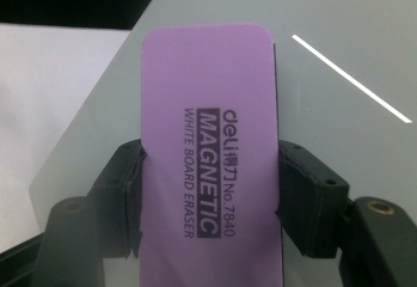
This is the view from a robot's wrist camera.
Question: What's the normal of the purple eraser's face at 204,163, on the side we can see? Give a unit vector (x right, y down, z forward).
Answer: (-0.03, -0.03, -1.00)

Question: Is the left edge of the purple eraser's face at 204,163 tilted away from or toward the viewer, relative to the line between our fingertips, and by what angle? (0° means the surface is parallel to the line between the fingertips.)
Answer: 7° away

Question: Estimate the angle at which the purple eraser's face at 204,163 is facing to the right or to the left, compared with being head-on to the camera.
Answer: 3° left

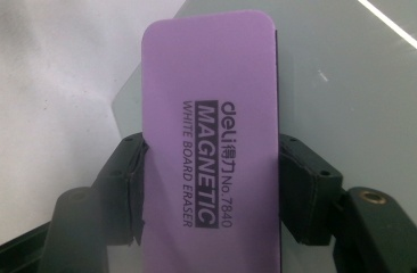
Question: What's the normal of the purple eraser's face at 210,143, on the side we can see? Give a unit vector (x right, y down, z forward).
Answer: (-0.13, 0.01, -0.99)

